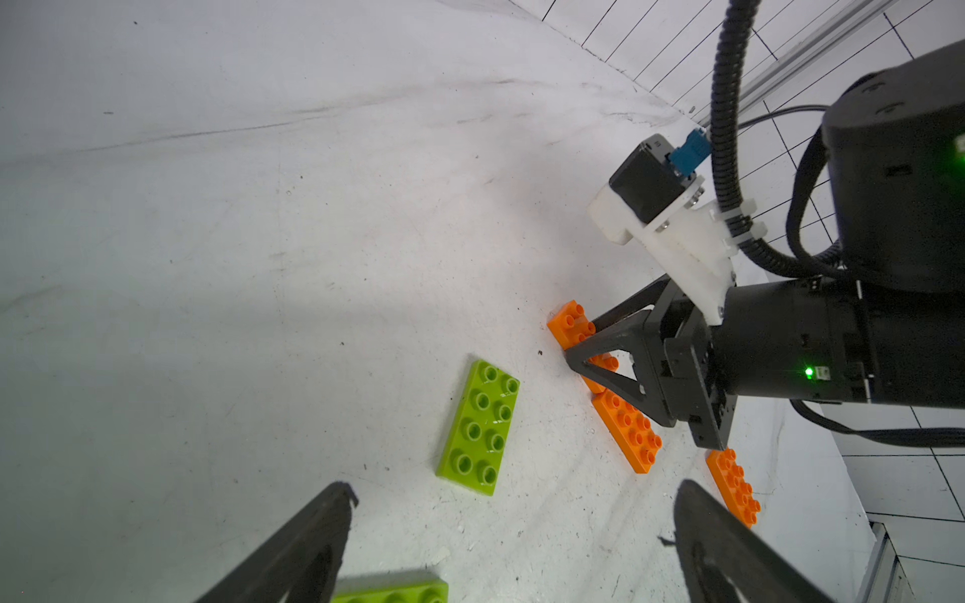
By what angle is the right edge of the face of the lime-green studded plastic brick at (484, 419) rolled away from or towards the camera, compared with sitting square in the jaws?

away from the camera by 31°

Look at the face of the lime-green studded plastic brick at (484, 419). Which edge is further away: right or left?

the right edge

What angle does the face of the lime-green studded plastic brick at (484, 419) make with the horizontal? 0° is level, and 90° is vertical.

3°

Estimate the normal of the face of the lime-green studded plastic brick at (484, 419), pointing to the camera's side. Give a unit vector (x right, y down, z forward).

(0.48, -0.37, -0.79)

